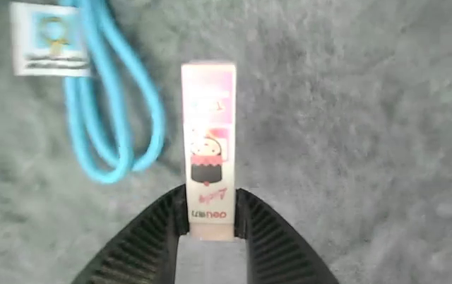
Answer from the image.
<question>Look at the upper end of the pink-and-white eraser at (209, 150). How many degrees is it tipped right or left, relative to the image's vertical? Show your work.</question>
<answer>Ends: upper (207, 61); lower (211, 241)
Result: left by 1°</answer>
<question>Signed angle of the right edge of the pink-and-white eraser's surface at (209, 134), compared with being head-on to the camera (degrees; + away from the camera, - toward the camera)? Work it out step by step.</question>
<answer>Normal (right, down, forward): x=-0.05, y=0.37, z=-0.93
Result: -6</answer>
